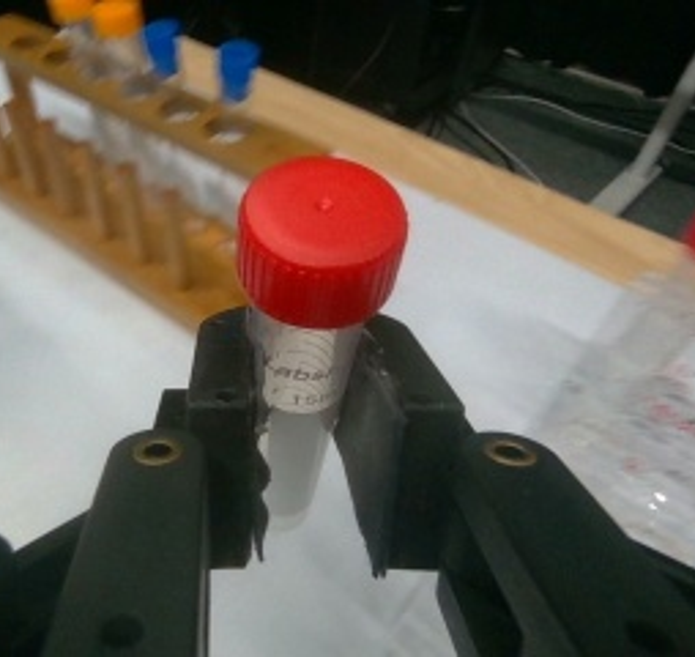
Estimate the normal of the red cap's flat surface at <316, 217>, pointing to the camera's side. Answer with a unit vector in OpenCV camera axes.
[0.13, -0.54, -0.83]
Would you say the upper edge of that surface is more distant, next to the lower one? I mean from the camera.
yep
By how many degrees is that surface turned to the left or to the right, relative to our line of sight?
to the right by 7°
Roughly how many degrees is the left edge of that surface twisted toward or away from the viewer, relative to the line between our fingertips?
away from the viewer by 1°
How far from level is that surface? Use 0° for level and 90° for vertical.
10°
